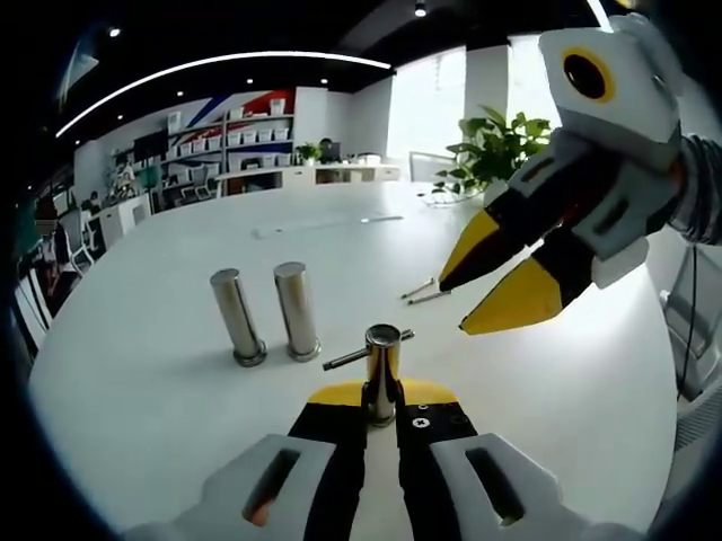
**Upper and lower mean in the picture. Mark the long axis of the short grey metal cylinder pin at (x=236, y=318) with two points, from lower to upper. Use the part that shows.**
(x=254, y=365) and (x=222, y=269)

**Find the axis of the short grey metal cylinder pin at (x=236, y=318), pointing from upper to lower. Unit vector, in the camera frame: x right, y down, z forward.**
[-0.02, 0.89, 0.45]

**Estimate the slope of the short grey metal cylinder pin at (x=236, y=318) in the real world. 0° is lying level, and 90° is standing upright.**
89°

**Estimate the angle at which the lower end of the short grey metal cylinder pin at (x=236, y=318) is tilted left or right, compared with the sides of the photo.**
Right by 18°

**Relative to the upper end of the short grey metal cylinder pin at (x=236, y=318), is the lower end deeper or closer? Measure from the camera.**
Deeper

